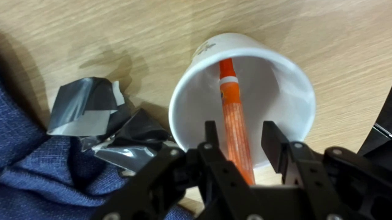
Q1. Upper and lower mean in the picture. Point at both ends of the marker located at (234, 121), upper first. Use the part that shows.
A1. (224, 59) and (245, 185)

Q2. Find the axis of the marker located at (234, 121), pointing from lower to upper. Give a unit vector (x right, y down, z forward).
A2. [-0.09, -0.91, 0.40]

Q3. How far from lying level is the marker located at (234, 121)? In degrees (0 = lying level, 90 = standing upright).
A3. 54 deg

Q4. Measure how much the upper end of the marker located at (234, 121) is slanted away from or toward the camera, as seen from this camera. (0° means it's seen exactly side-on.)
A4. Away by 21 deg

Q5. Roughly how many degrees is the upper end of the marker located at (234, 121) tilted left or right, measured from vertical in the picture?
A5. Left by 10 deg

